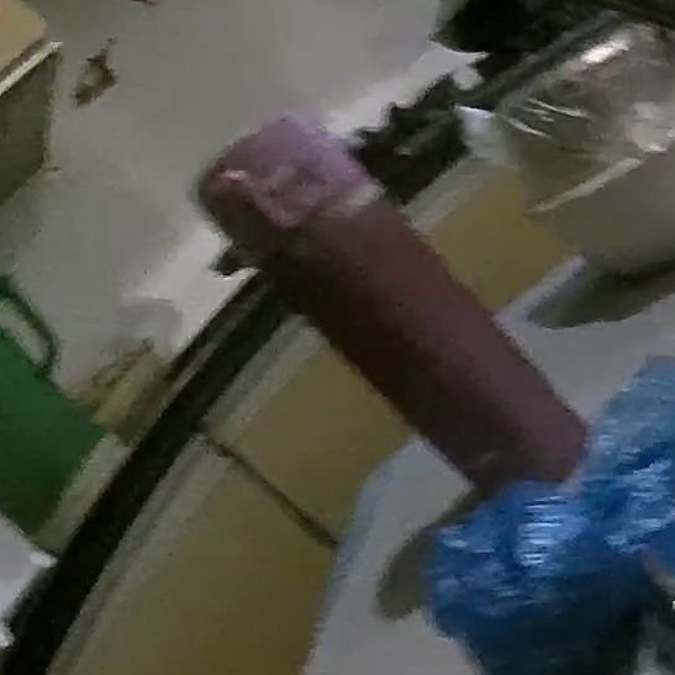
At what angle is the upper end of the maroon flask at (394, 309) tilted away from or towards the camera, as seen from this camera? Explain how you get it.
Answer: Ends: upper (238, 135); lower (557, 485)
Axis, lower to upper (right, down, forward): x=-0.70, y=-0.70, z=-0.13
Result: Towards the camera by 10°
